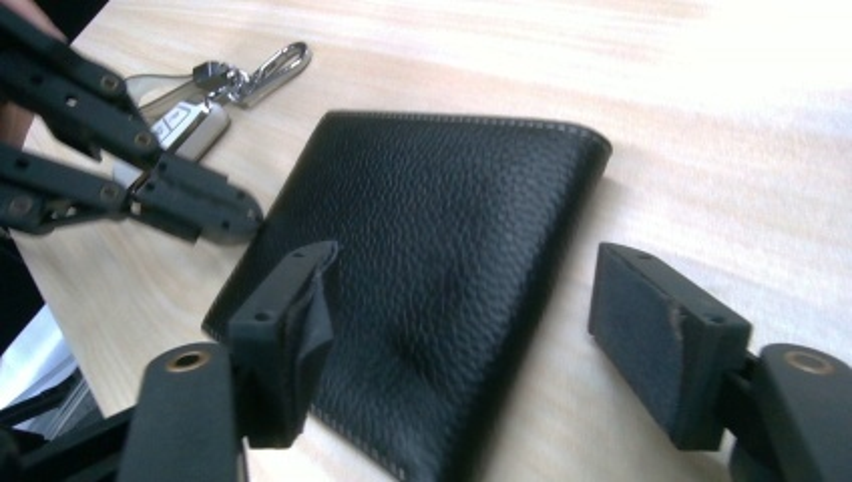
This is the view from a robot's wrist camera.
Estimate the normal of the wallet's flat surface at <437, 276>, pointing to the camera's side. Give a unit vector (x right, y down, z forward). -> [-0.43, -0.38, -0.82]
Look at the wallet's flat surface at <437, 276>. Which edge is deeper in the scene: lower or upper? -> the upper edge
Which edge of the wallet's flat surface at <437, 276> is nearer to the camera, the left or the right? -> the right edge
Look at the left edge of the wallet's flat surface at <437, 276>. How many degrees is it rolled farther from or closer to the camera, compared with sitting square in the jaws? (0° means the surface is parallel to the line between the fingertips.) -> farther from the camera by 26 deg
